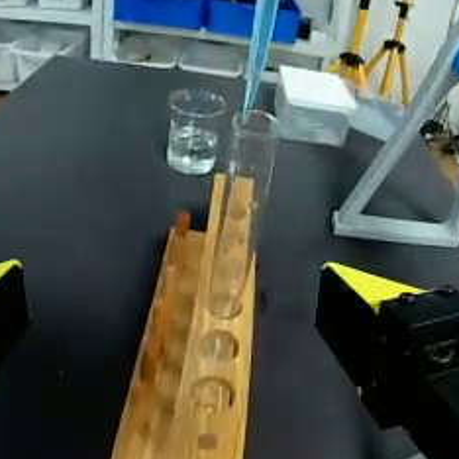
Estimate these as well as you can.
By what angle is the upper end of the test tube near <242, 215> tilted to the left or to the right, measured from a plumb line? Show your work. Ends: upper <258, 110>; lower <222, 319>
Axis, lower to upper (right, down, forward): x=0.11, y=-0.74, z=-0.67
Up: x=0.16, y=-0.72, z=-0.67
Result: 3 degrees to the left.
